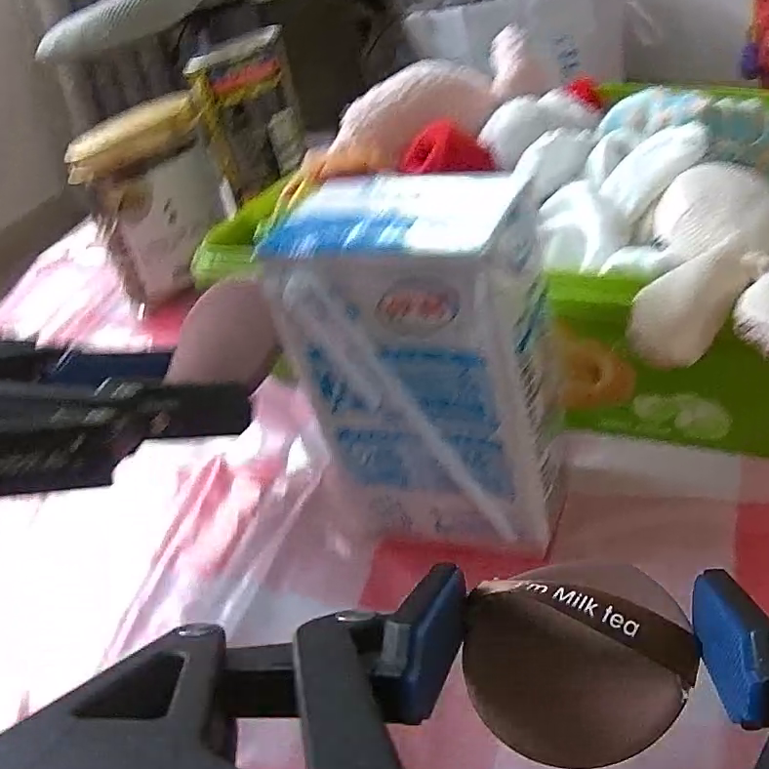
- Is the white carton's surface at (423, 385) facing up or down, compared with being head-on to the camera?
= Down.
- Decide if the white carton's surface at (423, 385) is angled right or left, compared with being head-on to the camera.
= Left.
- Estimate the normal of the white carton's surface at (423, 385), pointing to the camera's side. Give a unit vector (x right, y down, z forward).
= (-0.37, 0.62, -0.69)
